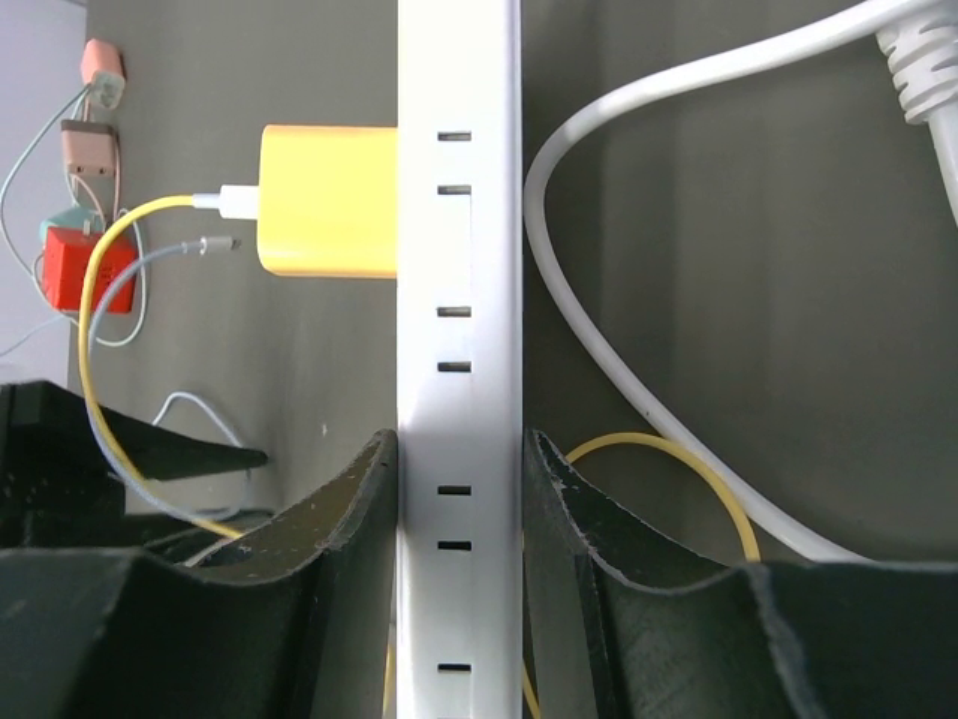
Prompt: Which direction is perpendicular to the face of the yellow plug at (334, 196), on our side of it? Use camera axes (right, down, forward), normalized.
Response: x=-0.08, y=-0.05, z=-1.00

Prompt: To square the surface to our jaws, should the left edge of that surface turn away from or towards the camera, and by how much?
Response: Turn it towards the camera by 6 degrees.

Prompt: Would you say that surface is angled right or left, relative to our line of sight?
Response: Left.

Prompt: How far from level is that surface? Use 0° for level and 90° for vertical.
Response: 39 degrees.

